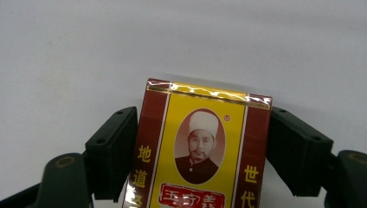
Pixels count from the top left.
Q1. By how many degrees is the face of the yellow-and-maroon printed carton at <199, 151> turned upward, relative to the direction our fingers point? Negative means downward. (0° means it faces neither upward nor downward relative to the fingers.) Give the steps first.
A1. Normal (right, down, forward): x=-0.08, y=-0.08, z=-0.99
Fingers: x=-0.01, y=-0.31, z=0.95
Result: 22

